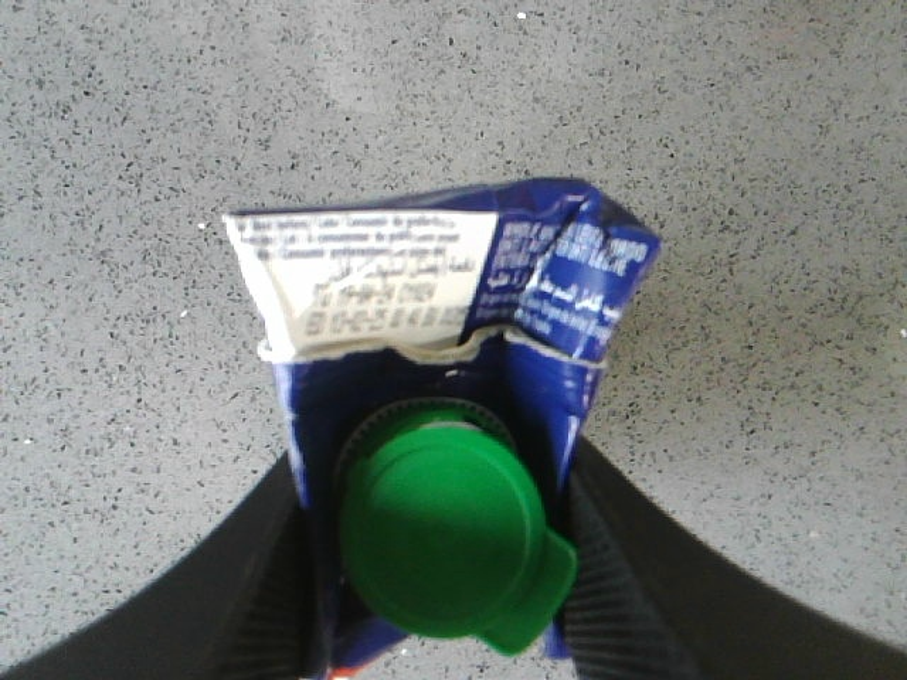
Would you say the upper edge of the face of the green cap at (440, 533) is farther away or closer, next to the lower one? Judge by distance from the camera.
closer
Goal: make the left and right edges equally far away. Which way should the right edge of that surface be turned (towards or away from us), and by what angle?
turn it towards us by 2°
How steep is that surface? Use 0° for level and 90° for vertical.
10°
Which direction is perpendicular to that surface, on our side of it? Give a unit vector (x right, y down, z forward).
(0.05, 0.08, -1.00)
